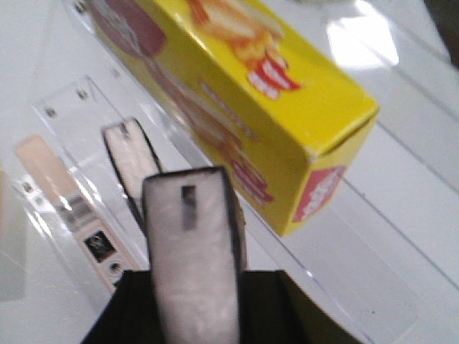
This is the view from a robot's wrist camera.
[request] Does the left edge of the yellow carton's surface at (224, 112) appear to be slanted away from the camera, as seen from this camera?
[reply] Yes.
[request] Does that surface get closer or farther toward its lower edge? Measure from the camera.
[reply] Farther.
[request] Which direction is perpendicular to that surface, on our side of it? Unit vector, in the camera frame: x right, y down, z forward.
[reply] x=-0.76, y=0.55, z=-0.35
